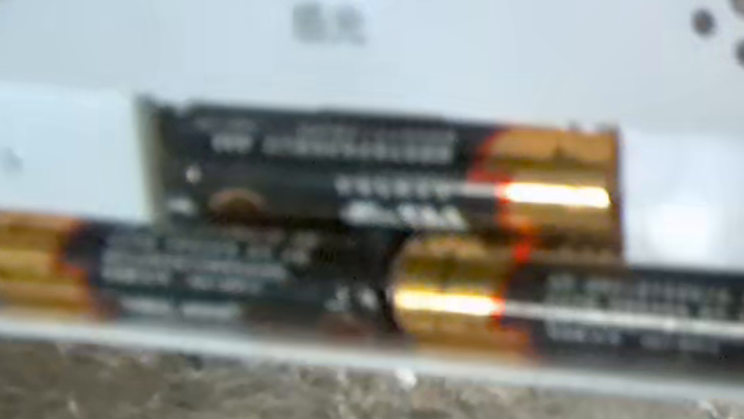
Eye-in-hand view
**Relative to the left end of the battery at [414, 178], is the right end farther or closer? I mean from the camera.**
closer

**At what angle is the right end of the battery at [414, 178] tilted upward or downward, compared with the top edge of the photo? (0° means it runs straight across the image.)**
6° down

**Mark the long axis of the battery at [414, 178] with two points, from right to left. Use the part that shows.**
[626, 200] and [150, 151]

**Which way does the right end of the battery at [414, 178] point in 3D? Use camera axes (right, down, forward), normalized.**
x=0.81, y=0.11, z=-0.58

